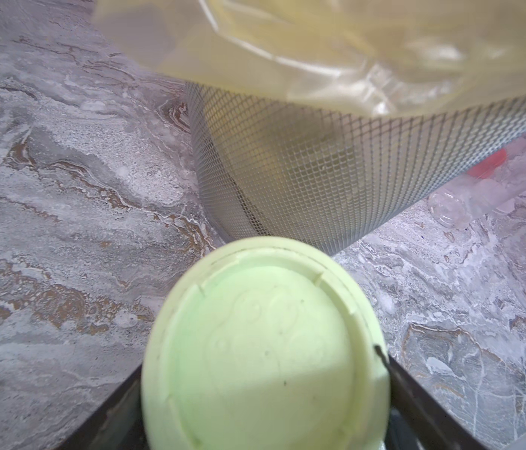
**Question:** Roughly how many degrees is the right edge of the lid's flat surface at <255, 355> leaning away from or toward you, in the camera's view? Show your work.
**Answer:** Normal (right, down, forward): x=0.00, y=-0.48, z=-0.88
Result: 1° toward.

